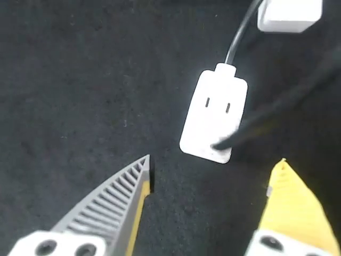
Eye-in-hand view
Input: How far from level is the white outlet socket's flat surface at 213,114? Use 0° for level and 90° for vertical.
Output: 2 degrees
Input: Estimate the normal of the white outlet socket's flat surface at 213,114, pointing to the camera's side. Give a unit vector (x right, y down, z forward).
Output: [-0.07, 0.01, -1.00]
